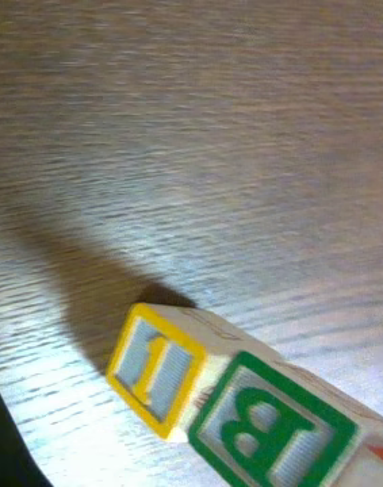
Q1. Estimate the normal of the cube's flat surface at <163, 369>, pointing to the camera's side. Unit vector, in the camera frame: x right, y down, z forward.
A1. [-0.63, -0.15, -0.76]

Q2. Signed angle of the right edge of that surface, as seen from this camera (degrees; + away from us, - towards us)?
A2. -42

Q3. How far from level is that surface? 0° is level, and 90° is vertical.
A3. 89°

